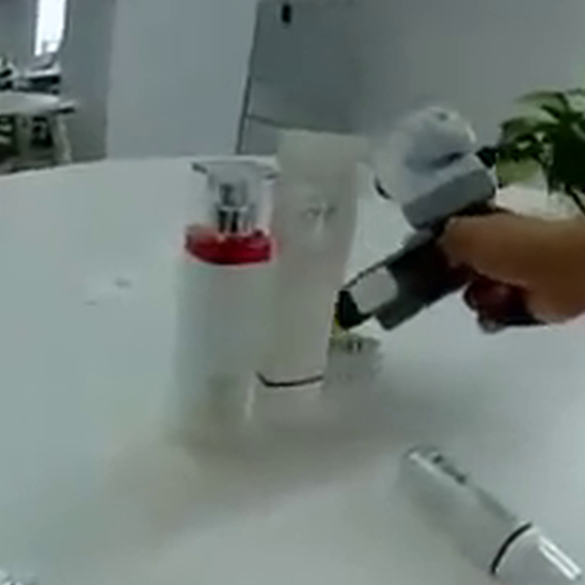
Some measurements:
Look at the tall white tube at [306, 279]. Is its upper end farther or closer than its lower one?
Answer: Closer.
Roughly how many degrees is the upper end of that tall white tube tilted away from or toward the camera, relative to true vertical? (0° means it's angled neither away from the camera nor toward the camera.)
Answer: 1 deg toward.
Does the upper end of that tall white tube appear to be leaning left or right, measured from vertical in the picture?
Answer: Right.
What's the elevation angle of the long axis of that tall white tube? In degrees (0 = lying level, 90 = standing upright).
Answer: 89 deg.
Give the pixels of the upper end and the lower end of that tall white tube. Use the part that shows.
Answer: [332, 134] and [279, 426]
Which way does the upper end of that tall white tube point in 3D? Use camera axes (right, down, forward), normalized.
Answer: (0.15, -0.91, -0.39)
